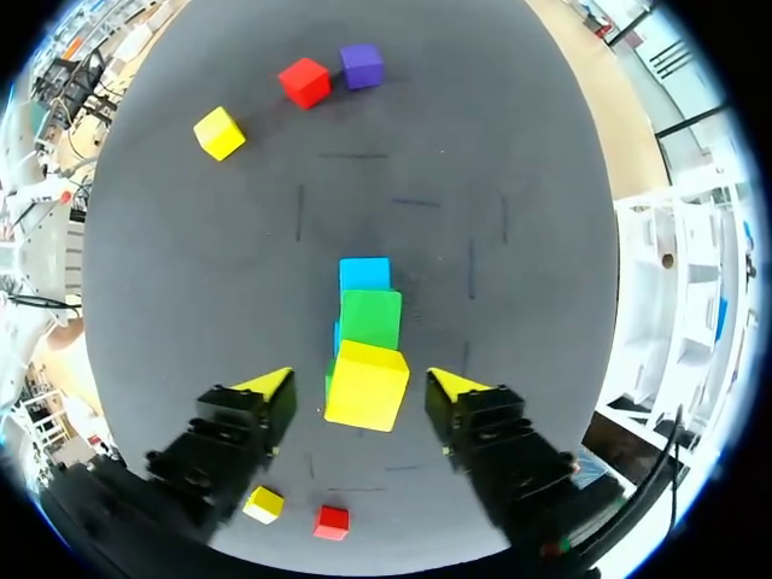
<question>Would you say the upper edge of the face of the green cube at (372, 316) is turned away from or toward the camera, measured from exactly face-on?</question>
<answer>toward the camera</answer>
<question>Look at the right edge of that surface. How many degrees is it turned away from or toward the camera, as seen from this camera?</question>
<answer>1 degree away from the camera</answer>
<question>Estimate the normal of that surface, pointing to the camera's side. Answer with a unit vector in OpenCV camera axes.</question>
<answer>[0.08, 0.11, -0.99]</answer>
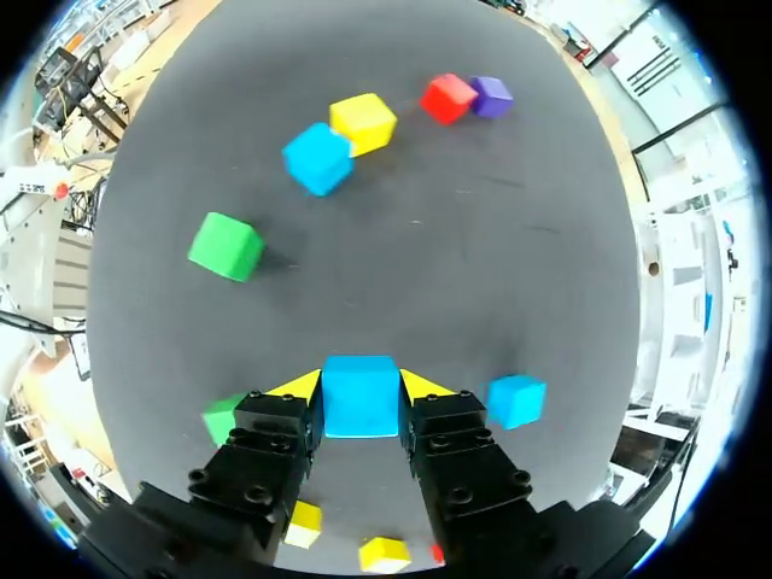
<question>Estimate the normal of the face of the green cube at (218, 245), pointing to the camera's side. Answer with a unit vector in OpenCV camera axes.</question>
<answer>[0.21, -0.06, -0.98]</answer>
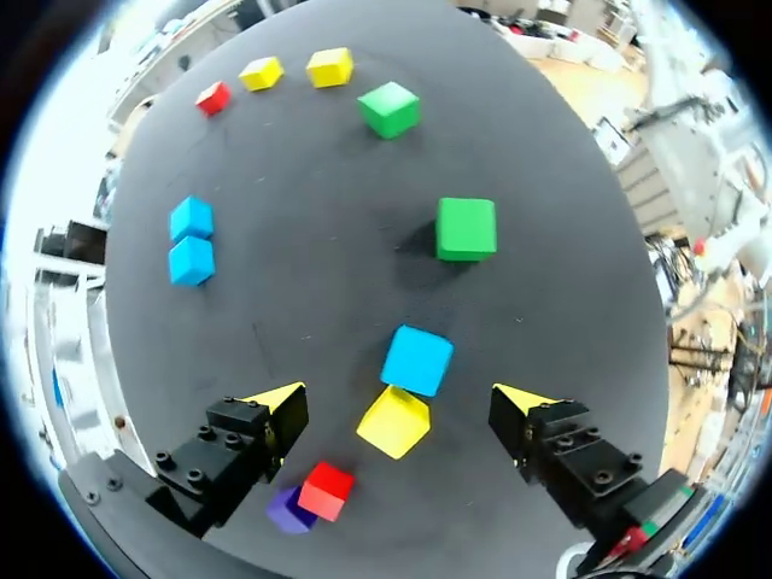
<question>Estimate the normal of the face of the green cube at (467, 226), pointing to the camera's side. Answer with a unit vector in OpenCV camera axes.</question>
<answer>[-0.14, -0.07, -0.99]</answer>
